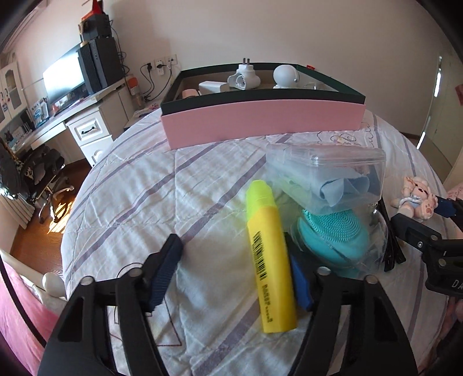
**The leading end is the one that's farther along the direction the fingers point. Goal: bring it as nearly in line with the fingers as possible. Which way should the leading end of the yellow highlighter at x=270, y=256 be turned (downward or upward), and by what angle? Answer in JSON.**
{"turn": "down", "degrees": 40}

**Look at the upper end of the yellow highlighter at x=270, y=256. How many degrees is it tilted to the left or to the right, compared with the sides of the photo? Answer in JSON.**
{"direction": "left", "degrees": 9}

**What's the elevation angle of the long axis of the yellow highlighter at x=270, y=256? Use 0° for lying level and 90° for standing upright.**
7 deg

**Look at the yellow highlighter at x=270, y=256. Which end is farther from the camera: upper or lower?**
upper

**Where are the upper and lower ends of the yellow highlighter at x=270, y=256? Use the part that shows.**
x=255, y=180 and x=280, y=332

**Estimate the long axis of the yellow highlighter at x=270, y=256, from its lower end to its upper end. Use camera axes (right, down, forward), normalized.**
(-0.09, -0.81, 0.58)

